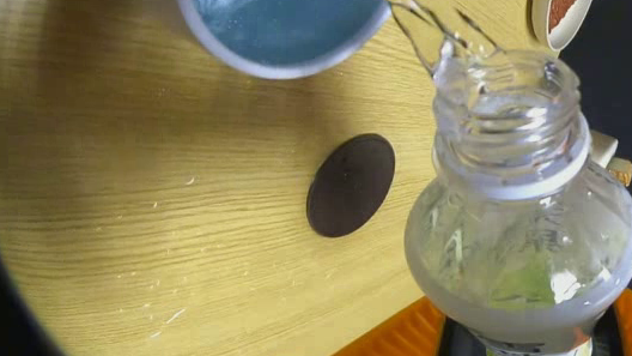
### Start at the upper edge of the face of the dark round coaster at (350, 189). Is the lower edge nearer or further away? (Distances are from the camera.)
Further away

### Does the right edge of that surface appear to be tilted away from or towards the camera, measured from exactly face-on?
Away

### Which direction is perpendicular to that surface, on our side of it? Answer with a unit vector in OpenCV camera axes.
(0.61, 0.40, -0.69)

